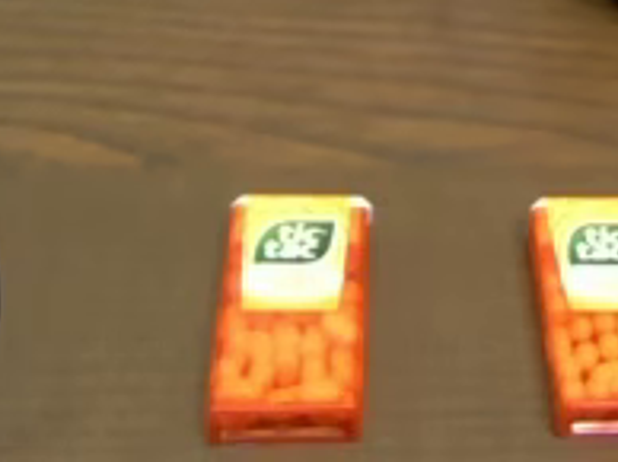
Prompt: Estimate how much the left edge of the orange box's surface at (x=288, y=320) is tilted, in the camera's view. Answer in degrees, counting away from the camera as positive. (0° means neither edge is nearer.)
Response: 4

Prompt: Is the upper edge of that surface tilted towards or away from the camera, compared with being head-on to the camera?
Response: Away

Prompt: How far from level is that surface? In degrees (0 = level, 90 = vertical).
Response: 7°

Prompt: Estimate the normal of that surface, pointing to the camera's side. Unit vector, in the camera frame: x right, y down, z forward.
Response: [-0.05, -0.54, -0.84]

